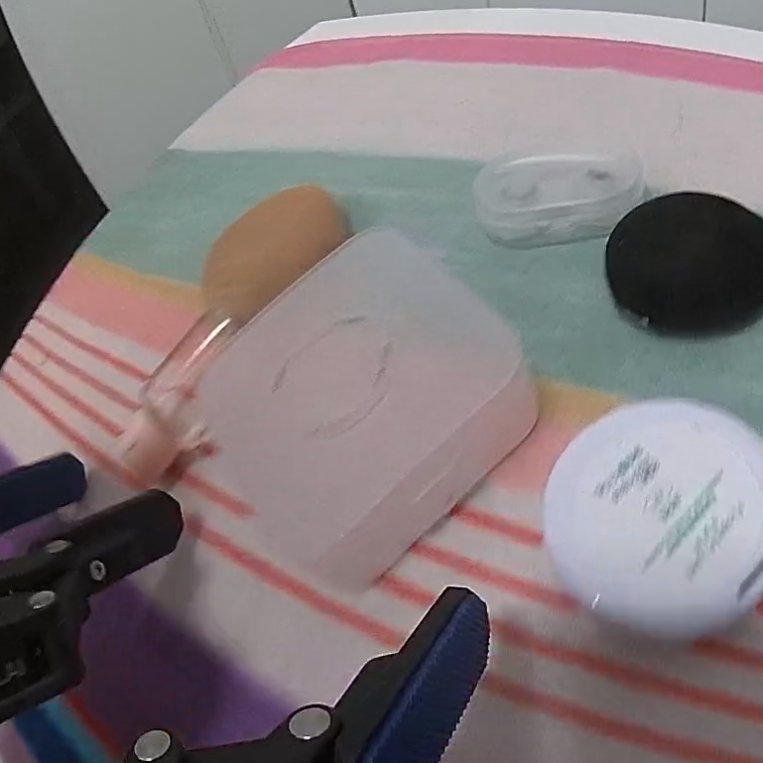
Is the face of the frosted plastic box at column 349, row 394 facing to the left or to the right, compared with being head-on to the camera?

to the left

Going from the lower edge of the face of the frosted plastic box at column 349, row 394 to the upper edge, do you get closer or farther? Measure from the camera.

farther

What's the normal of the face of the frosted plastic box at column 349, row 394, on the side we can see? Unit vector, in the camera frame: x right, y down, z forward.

(-0.44, -0.47, -0.77)

